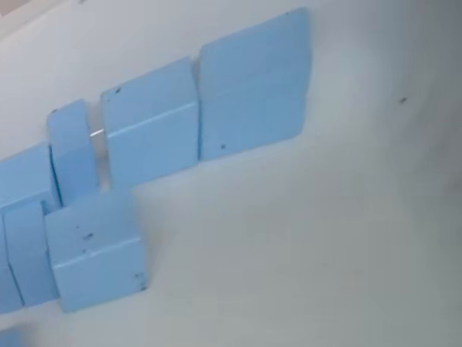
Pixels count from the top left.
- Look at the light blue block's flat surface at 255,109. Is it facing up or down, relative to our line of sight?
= Down
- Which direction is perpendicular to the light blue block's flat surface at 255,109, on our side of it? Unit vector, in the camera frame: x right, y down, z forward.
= x=0.12, y=0.66, z=-0.74
